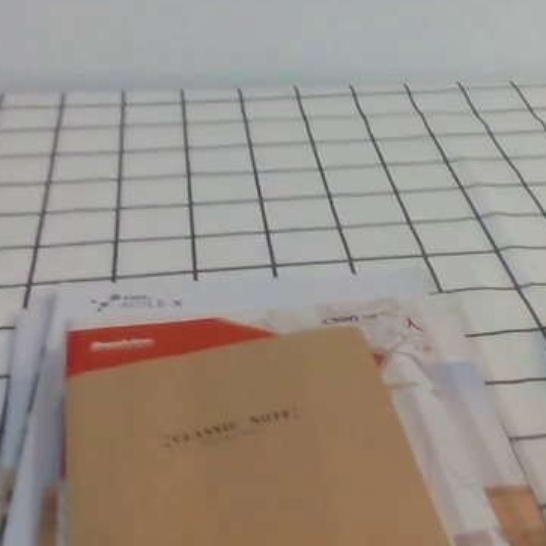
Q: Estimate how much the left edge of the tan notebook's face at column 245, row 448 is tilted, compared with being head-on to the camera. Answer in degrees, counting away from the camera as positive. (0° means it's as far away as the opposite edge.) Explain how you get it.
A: Normal (right, down, forward): (-0.06, -0.79, -0.60)
Result: 6
